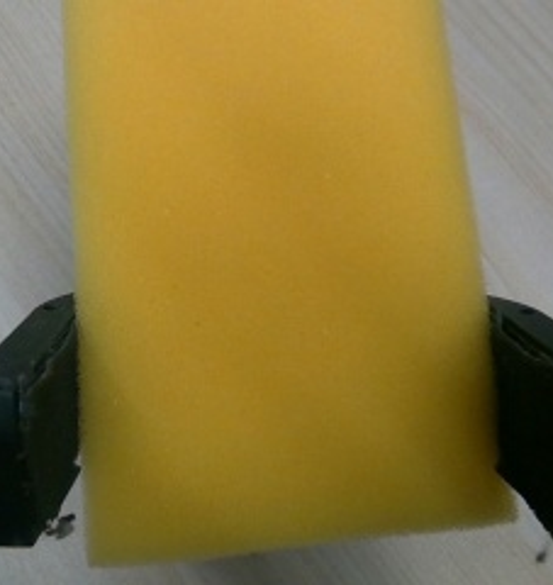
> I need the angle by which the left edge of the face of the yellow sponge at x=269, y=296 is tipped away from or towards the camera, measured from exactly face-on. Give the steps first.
Normal (right, down, forward): (0.09, -0.08, -0.99)
Result: towards by 5°
